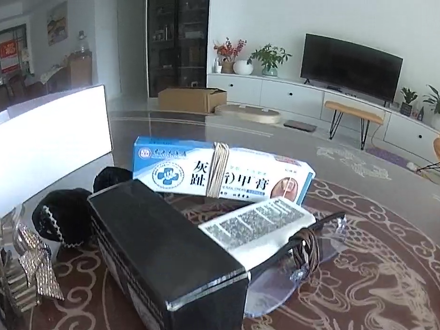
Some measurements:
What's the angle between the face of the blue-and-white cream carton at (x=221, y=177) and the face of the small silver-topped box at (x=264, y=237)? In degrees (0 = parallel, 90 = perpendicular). 87°
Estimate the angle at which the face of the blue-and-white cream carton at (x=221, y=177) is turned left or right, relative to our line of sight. 5° right
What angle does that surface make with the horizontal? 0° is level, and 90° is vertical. 89°
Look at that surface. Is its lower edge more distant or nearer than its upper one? More distant
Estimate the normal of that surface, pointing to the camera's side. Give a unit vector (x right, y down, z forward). x=0.07, y=0.36, z=-0.93
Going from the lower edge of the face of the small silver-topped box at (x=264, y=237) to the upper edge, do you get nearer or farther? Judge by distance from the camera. Farther
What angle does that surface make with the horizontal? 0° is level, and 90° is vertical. 2°
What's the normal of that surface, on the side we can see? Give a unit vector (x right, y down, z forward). x=0.02, y=-0.91, z=-0.41
